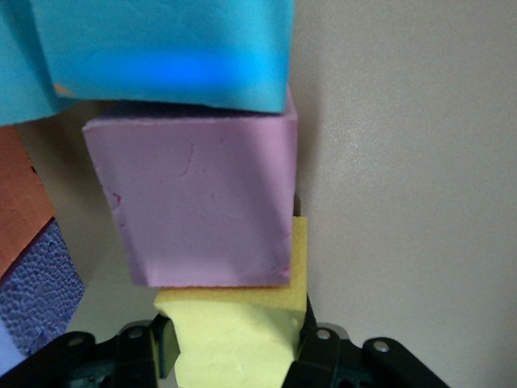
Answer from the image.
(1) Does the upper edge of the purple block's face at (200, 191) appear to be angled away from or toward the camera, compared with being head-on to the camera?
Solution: toward the camera
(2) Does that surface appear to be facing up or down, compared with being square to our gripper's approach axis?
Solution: down
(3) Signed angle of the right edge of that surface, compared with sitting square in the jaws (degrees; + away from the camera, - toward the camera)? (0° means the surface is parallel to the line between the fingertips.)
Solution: 0
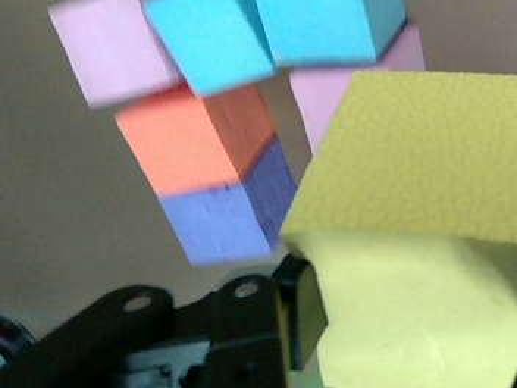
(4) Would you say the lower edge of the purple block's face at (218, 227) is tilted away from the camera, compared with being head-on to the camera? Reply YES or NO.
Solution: YES
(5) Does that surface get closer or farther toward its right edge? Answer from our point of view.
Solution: closer
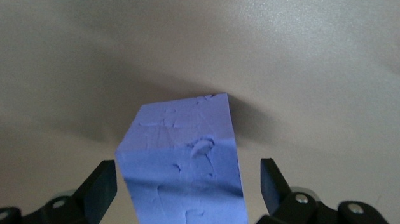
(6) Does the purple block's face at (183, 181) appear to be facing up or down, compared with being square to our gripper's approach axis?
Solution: down
